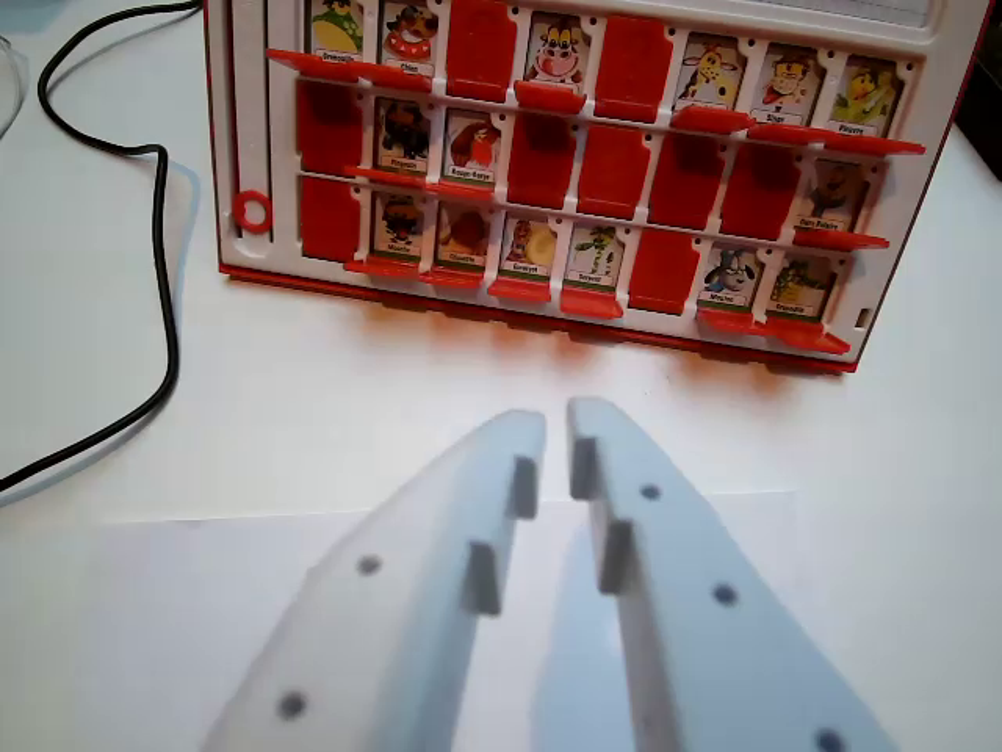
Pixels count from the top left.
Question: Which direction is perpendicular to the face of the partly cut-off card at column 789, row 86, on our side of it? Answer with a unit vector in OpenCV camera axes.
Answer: (-0.12, 0.45, -0.89)

